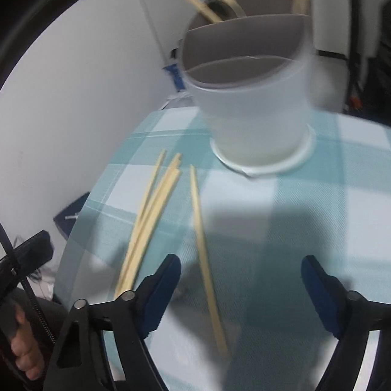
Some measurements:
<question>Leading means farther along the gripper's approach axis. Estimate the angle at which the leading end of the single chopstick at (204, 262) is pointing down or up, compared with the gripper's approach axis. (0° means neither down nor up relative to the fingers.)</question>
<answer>43 degrees up</answer>
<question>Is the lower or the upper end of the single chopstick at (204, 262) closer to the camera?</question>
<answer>lower</answer>
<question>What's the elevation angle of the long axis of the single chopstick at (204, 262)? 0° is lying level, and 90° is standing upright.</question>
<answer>0 degrees</answer>
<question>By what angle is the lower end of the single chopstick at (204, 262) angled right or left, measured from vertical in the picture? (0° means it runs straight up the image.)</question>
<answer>10 degrees right</answer>
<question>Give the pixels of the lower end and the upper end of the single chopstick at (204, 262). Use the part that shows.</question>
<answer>(224, 356) and (192, 165)</answer>
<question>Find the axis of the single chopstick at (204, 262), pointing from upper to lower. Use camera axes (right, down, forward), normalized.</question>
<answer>(0.09, 0.80, -0.60)</answer>
